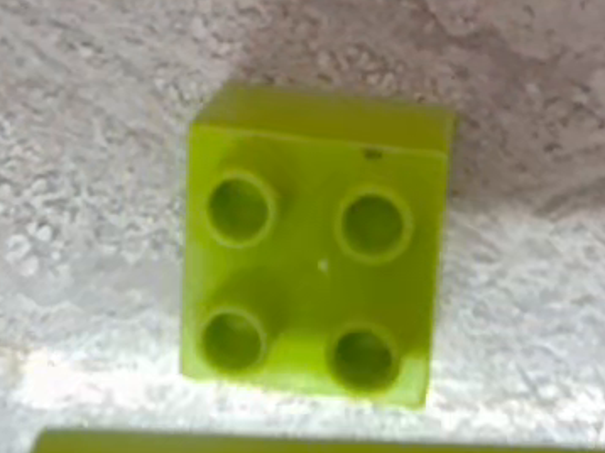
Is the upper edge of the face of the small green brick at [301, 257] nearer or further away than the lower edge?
Nearer.
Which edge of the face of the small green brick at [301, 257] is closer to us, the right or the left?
Right.
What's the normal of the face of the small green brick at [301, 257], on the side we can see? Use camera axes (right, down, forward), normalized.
(-0.16, 0.31, -0.94)
